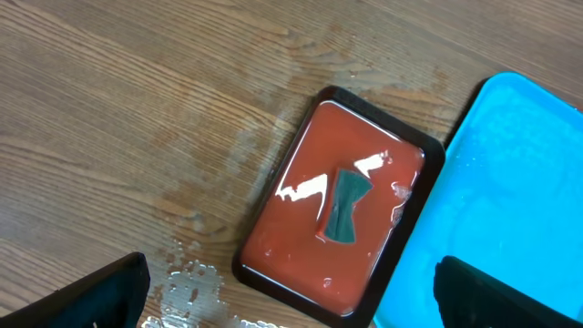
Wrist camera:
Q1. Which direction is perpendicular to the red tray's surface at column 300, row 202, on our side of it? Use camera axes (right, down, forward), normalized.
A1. x=0.07, y=-0.08, z=-0.99

